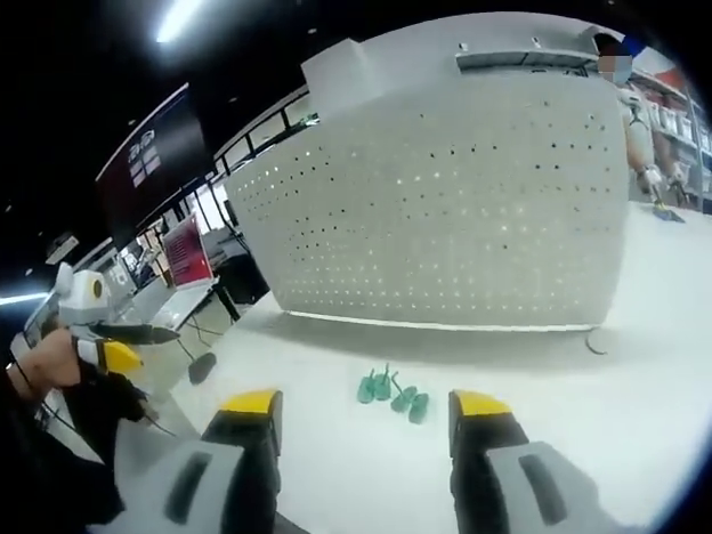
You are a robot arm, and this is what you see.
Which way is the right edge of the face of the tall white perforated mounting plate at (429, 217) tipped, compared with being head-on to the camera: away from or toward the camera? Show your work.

Normal (right, down, forward): [-0.45, 0.51, -0.73]
Result: Toward.

